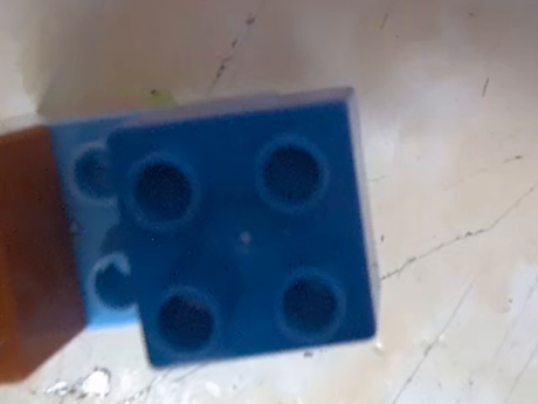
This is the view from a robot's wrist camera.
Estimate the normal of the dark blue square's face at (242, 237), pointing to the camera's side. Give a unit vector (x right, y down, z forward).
(-0.16, 0.22, -0.96)
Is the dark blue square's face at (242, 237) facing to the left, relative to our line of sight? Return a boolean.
True
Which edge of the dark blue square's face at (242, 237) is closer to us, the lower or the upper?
The upper edge
